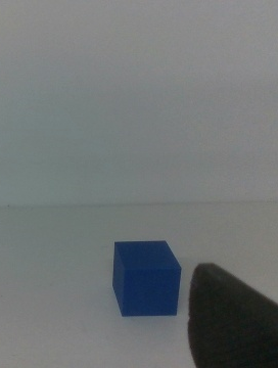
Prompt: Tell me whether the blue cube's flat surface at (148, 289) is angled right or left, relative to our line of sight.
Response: right

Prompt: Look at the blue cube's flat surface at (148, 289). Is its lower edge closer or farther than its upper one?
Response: farther

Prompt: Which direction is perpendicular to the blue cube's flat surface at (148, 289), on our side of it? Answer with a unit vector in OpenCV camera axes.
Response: x=0.23, y=0.37, z=-0.90

